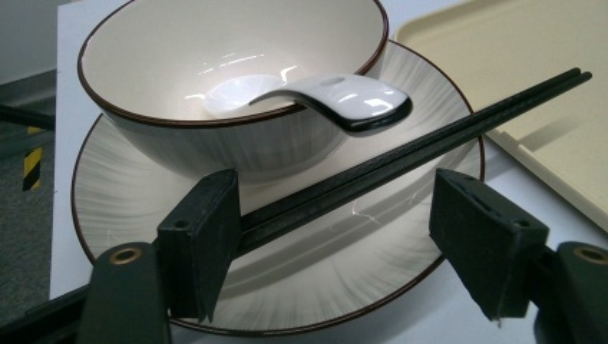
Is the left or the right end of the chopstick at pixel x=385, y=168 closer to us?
the left end
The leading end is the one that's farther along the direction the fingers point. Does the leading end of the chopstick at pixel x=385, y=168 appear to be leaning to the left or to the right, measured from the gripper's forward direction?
to the right
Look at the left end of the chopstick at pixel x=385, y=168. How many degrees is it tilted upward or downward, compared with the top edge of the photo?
downward by 26 deg
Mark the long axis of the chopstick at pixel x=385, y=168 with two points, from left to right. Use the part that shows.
x=231, y=242 and x=589, y=71
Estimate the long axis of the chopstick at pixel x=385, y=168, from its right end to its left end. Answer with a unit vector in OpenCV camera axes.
[-0.87, 0.38, -0.31]
